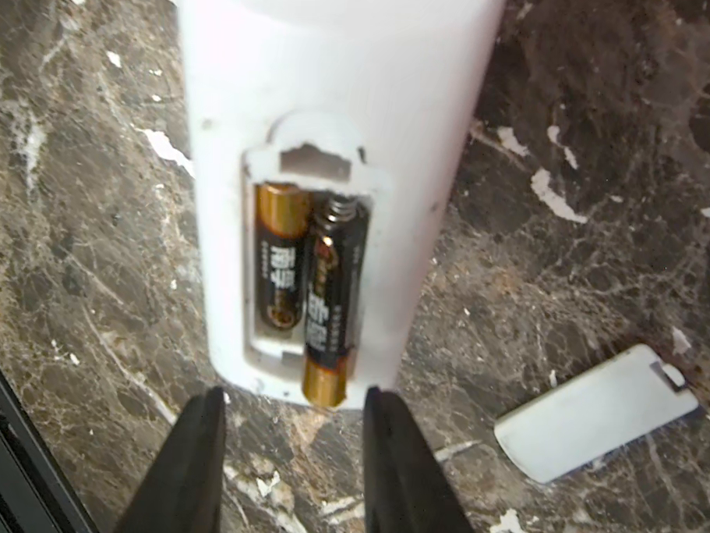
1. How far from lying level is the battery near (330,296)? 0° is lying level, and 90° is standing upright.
13 deg
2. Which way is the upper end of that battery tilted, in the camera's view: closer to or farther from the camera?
Closer
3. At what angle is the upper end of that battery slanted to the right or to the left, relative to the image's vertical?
Right by 6 deg
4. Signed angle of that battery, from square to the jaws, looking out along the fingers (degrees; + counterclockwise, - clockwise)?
-3
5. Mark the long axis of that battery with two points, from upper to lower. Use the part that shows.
(341,196) and (319,406)
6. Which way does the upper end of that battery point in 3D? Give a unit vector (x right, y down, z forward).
x=0.12, y=-0.78, z=-0.62
